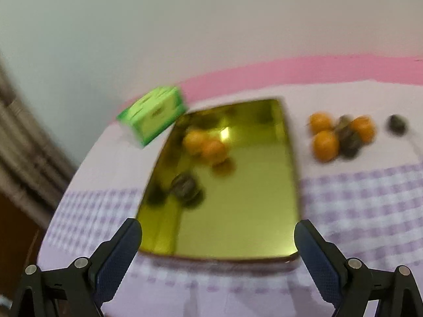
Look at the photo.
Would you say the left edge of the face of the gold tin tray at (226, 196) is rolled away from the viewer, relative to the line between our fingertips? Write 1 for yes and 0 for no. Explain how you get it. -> Normal (right, down, forward): (-0.30, -0.65, -0.70)
Line between the fingertips: (1.00, 0.01, -0.01)
Result: 1
